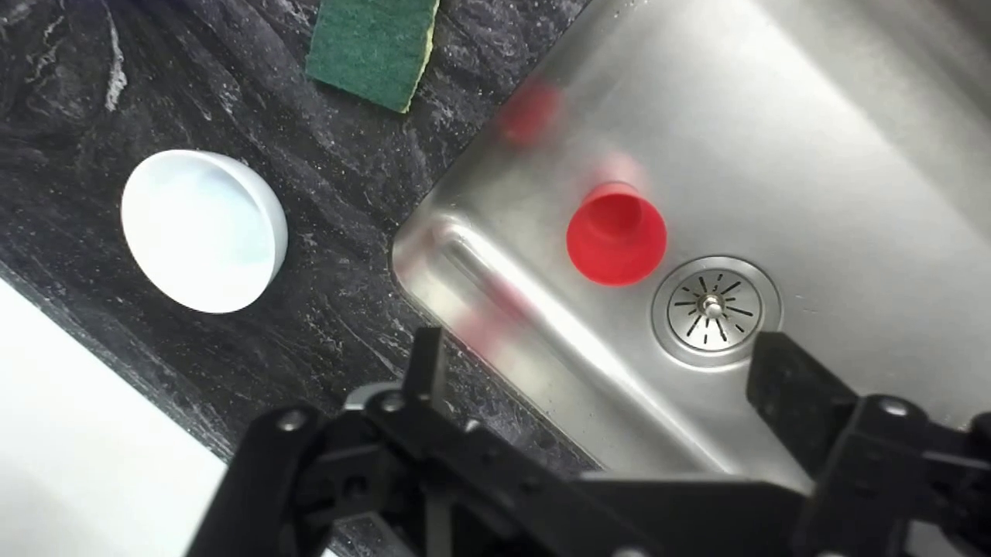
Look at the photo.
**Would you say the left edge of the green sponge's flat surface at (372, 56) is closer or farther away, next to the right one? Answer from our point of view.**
Farther away

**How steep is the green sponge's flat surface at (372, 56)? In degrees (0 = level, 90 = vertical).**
6 degrees

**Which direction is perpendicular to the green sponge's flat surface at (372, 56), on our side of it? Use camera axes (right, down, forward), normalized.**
x=-0.17, y=0.32, z=-0.93

